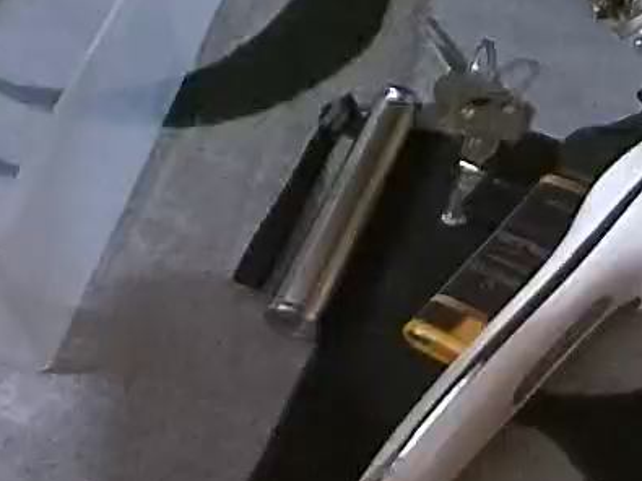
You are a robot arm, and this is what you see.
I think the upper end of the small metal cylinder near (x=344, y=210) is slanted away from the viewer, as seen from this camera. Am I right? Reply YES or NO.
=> YES
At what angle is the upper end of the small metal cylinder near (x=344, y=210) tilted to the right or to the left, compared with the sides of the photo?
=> to the right by 27°
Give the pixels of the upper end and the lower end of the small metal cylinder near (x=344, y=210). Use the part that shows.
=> (x=405, y=88) and (x=281, y=329)
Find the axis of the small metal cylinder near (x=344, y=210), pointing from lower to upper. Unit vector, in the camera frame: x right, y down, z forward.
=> x=0.36, y=-0.75, z=0.55
